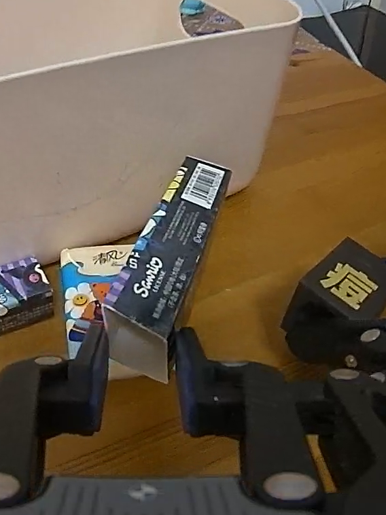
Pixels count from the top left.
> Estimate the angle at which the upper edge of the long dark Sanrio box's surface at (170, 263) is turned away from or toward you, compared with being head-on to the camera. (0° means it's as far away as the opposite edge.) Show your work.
Normal (right, down, forward): [0.12, -0.69, -0.71]
Result: Away from me by 44 deg.
